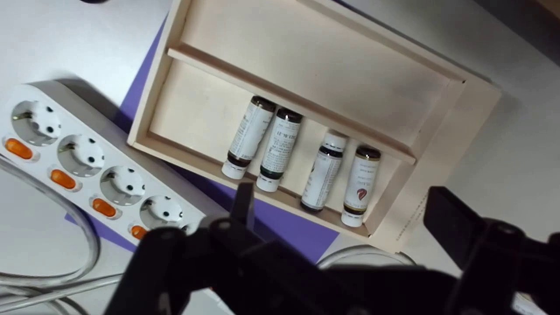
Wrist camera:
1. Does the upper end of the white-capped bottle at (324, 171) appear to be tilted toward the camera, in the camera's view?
Yes
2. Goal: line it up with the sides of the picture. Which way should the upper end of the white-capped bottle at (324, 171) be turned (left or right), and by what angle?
Turn it 22° left
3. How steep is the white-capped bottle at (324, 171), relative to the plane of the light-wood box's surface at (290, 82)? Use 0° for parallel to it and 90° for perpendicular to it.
3°
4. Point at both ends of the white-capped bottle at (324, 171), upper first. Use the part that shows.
(339, 132) and (308, 210)
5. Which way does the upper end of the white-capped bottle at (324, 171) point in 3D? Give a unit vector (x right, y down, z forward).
(0.33, -0.91, -0.24)
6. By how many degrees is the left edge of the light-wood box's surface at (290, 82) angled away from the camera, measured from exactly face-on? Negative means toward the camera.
-3
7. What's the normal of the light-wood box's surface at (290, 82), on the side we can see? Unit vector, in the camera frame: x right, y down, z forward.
(0.02, 0.31, -0.95)
